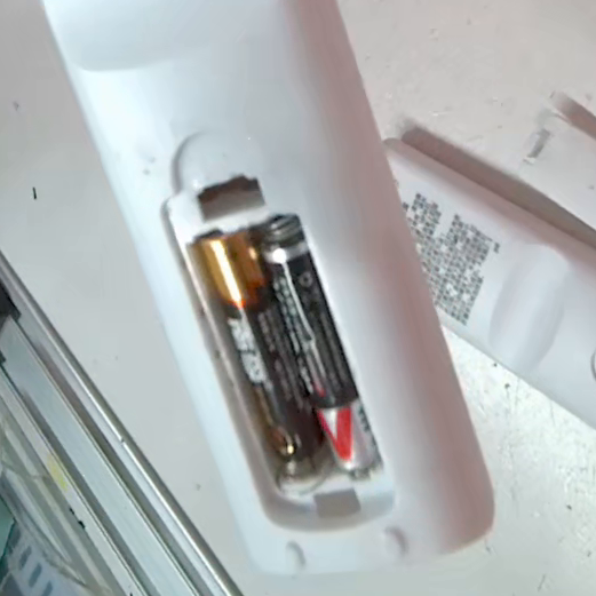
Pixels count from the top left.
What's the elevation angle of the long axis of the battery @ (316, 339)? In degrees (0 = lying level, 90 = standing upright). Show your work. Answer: Ends: upper (275, 217); lower (360, 473)
Axis, lower to upper (right, down, forward): (-0.32, -0.86, -0.39)
Up: (-0.55, 0.24, -0.80)
Result: 16°
